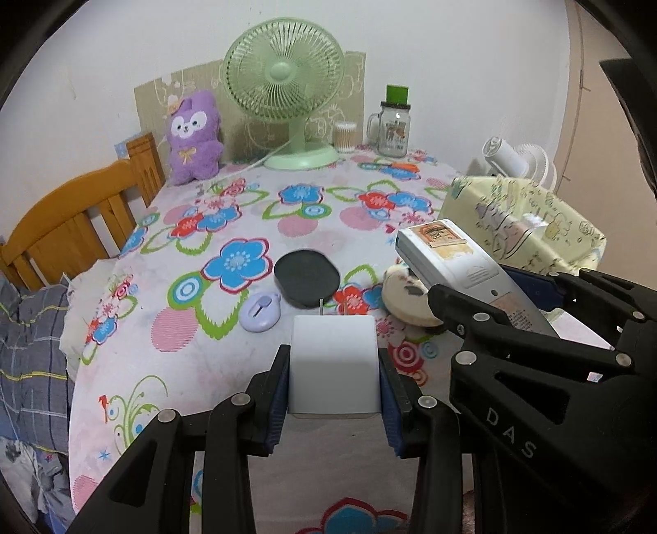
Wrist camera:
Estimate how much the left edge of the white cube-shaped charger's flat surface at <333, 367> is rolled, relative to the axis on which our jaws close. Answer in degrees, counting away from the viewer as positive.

2

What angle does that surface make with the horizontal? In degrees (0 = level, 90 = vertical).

8°

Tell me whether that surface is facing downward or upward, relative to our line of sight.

upward

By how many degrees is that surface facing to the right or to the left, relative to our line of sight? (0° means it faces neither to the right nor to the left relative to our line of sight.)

1° to the left

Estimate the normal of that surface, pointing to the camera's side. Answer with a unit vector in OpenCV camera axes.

x=-0.02, y=-0.65, z=-0.76

